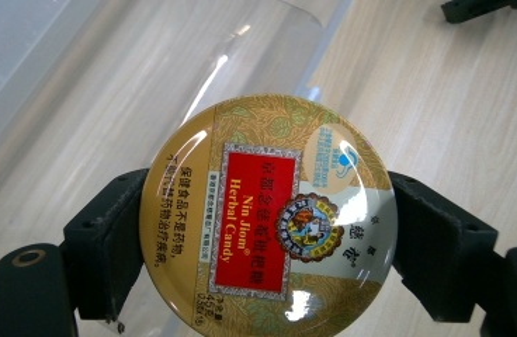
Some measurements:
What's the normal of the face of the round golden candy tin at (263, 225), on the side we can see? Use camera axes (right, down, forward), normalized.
(0.05, -0.05, -1.00)

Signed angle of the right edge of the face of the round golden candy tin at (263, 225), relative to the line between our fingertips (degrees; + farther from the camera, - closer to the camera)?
-2

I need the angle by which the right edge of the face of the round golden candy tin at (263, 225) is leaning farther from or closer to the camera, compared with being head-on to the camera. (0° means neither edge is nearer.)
4° farther from the camera

